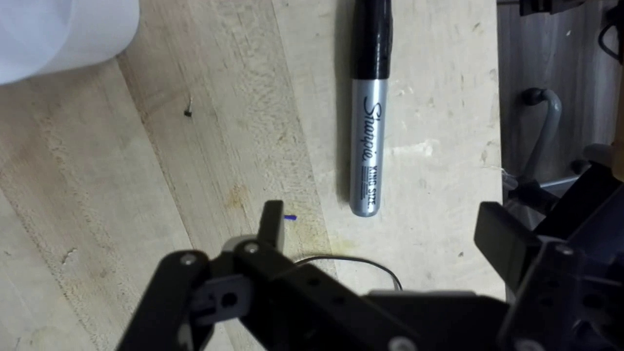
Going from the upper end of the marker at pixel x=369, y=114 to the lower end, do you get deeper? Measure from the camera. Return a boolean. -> True
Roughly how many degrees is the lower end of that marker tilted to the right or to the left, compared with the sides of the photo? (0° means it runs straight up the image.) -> Left by 4°
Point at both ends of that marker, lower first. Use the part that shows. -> x=362, y=216 and x=377, y=0
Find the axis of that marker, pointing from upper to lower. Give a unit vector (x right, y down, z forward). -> (-0.01, 0.94, 0.34)
